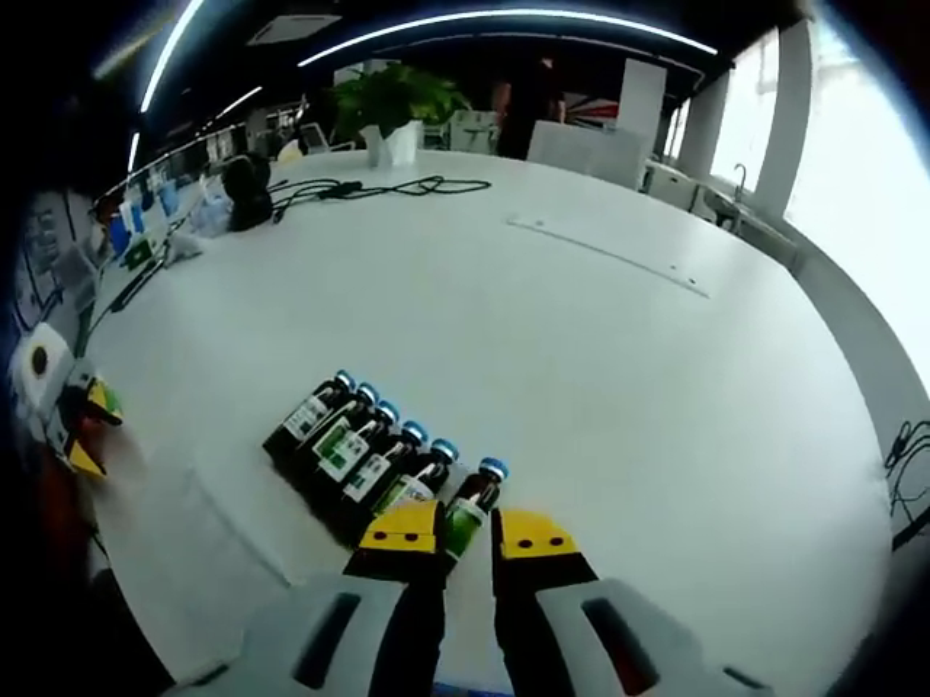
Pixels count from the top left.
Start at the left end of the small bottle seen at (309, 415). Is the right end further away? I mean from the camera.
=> Yes
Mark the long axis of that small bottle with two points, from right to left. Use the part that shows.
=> (350, 377) and (269, 455)
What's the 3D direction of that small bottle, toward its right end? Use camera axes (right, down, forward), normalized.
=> x=0.53, y=-0.57, z=0.63
